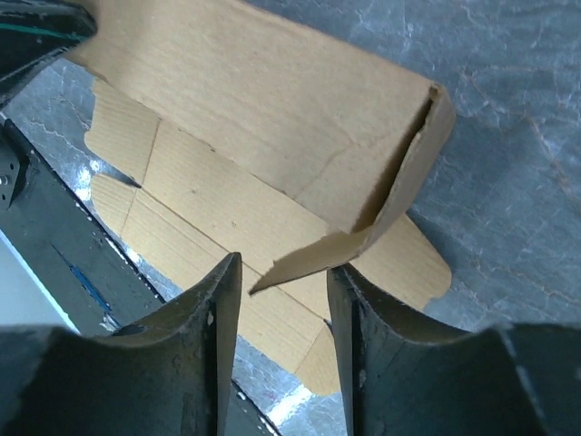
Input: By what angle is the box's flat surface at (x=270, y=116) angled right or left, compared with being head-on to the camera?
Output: 30° left
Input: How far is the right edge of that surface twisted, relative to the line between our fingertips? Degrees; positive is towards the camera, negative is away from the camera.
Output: 27
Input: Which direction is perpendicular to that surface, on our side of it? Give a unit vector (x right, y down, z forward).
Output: (-0.44, 0.18, -0.88)
